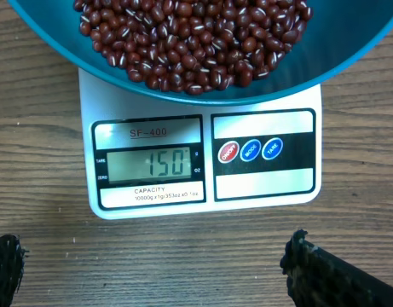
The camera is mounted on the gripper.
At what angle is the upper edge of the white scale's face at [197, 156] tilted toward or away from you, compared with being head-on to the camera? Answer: toward by 6°
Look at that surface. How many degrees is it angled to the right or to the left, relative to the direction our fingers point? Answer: right by 4°
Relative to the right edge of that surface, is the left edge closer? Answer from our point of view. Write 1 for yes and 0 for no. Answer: 1
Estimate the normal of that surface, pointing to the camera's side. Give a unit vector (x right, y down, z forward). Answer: x=0.19, y=0.10, z=-0.98
